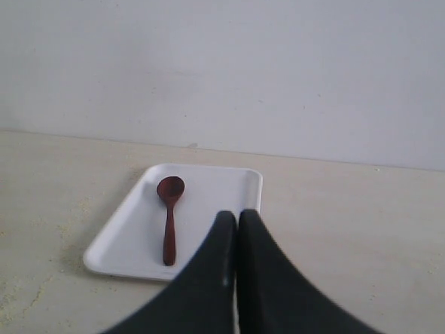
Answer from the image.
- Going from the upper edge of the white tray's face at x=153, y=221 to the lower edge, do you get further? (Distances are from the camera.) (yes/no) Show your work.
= Normal (right, down, forward): (0.00, -0.88, -0.47)
Result: No.
